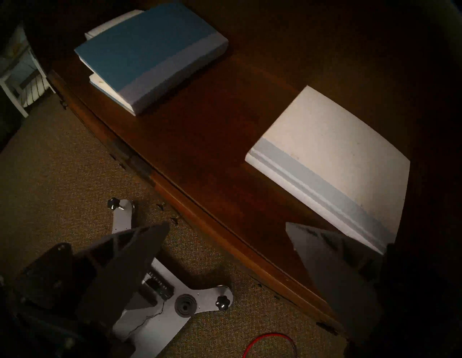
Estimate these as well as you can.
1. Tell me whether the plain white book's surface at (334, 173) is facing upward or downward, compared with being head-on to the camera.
Up.
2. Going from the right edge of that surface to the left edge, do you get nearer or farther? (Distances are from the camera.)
Nearer.
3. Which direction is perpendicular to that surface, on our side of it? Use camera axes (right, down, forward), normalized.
[0.09, -0.38, -0.92]
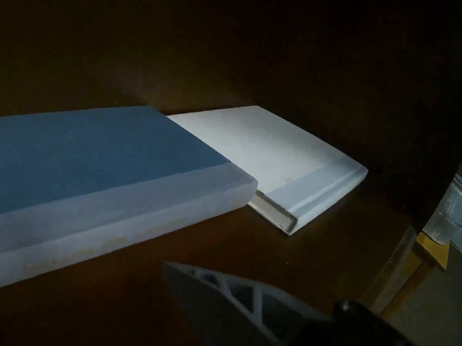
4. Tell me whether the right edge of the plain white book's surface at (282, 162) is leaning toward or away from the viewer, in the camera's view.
Away.
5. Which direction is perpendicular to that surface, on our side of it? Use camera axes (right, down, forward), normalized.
[0.38, -0.81, -0.44]
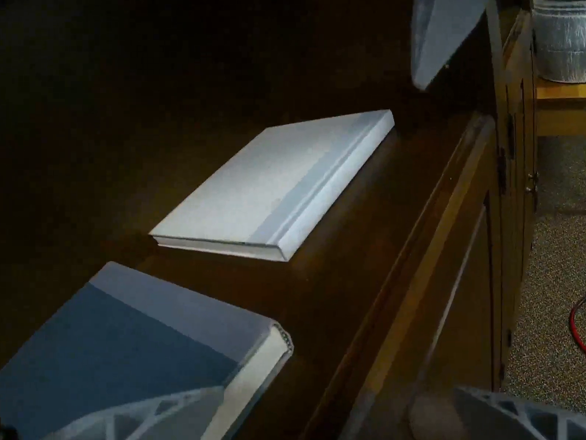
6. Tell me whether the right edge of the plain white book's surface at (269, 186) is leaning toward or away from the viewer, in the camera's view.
Toward.
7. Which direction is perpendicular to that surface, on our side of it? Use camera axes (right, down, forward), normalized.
[-0.38, -0.78, -0.49]
